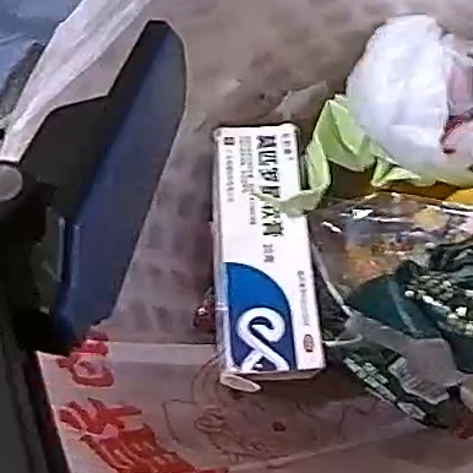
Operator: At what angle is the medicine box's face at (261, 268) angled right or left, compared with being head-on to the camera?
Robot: 9 degrees left
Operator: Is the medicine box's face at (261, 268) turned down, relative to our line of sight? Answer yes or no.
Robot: no
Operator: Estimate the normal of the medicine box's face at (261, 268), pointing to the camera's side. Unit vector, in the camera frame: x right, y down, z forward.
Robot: (-0.18, -0.39, -0.91)
